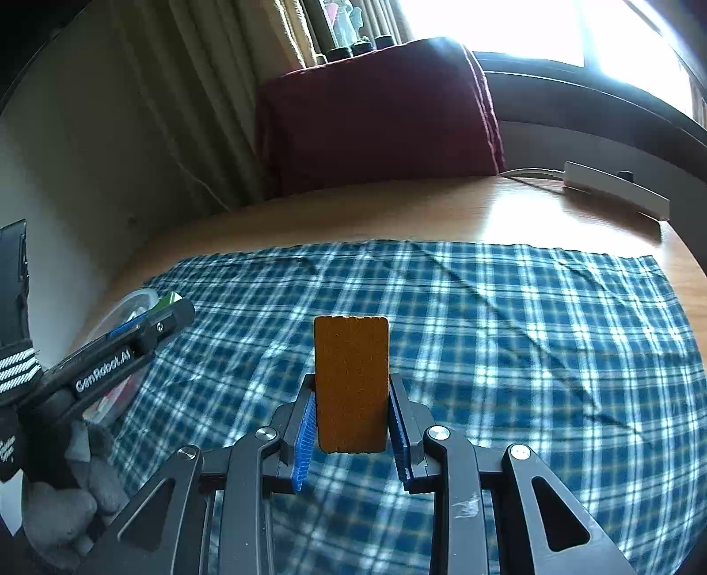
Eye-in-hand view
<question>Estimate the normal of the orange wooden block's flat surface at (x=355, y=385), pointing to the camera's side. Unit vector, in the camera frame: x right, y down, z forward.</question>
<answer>x=-0.03, y=-0.11, z=-0.99</answer>
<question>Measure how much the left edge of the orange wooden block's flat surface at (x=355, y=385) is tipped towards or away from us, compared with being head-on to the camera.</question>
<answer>Away by 1°</answer>
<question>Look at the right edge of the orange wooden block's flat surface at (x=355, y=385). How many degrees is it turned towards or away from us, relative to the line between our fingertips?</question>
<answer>Towards by 1°</answer>
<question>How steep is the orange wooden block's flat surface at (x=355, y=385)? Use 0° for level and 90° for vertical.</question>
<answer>43°</answer>
